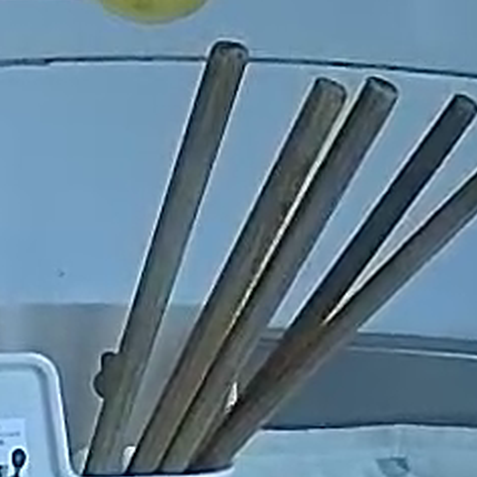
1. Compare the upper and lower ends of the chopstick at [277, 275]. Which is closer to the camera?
Upper
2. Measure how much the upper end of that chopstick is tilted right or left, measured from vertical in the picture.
Right by 29°
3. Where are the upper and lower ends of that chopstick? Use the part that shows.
[386, 80] and [167, 473]
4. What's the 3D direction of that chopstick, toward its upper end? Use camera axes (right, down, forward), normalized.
[0.38, -0.74, -0.55]
